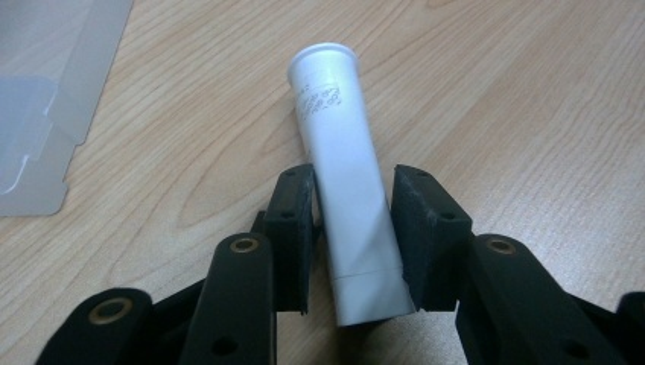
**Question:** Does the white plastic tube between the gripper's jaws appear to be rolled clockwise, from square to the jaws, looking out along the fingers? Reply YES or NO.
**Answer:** NO

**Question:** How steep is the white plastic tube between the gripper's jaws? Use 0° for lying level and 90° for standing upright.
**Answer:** 9 deg.

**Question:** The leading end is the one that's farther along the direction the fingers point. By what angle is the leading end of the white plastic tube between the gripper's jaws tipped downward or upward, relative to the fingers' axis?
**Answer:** Up by 58 deg.

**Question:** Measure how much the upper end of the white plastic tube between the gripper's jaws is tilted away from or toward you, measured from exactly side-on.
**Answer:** Away by 16 deg.

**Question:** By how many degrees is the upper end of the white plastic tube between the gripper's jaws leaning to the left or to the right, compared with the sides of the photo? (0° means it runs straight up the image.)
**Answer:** Left by 13 deg.

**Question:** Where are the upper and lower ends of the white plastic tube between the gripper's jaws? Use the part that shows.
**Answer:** <315, 45> and <378, 319>

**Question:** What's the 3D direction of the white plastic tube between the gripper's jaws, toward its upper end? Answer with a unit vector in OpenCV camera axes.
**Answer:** (-0.20, -0.95, 0.25)

